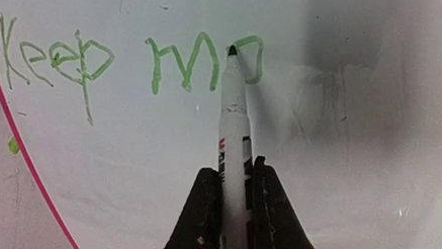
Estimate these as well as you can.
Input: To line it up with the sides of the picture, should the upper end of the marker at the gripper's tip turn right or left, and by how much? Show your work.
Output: Ends: upper (232,46); lower (238,248)
Result: turn it right by 2°
